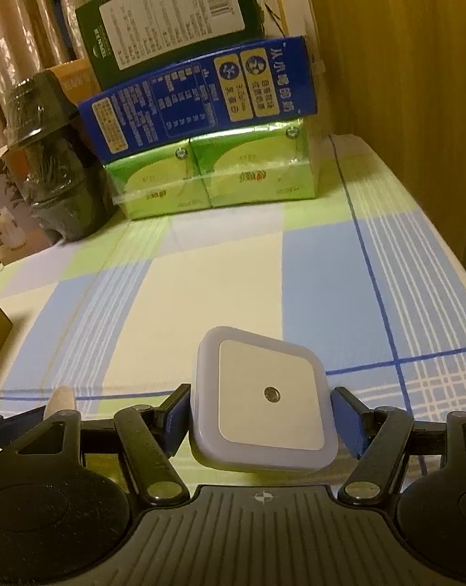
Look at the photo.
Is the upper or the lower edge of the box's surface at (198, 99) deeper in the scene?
Lower.
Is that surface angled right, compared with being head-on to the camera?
No.
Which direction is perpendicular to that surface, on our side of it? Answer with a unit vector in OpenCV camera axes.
[-0.21, 0.70, -0.69]
